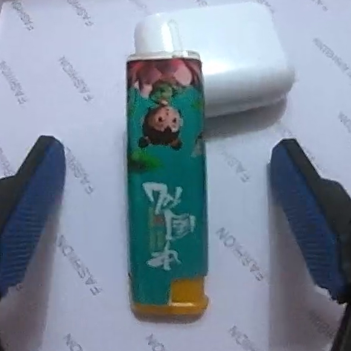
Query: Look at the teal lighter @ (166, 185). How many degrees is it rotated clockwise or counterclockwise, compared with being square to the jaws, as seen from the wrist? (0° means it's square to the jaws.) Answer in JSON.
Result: {"direction": "CCW", "degrees": 2}
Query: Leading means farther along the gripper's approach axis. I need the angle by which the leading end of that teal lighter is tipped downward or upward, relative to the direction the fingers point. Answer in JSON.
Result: {"direction": "up", "degrees": 60}
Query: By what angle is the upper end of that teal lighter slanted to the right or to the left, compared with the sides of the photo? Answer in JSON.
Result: {"direction": "left", "degrees": 2}
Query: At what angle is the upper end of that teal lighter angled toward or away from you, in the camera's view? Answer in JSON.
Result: {"direction": "toward", "degrees": 8}
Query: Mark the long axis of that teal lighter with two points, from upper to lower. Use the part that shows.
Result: (162, 52) and (171, 316)
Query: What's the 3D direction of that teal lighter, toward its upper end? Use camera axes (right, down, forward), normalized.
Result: (-0.04, -1.00, -0.09)
